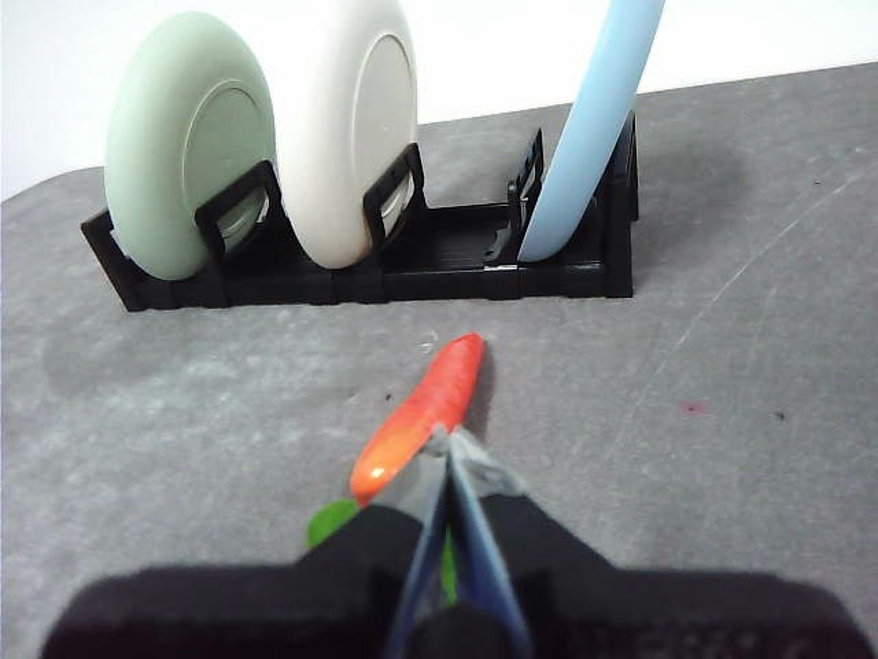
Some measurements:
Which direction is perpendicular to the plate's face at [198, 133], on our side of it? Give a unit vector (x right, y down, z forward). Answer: [0.95, 0.27, -0.16]
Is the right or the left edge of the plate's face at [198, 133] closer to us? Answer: Left
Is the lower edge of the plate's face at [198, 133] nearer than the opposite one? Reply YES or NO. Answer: NO
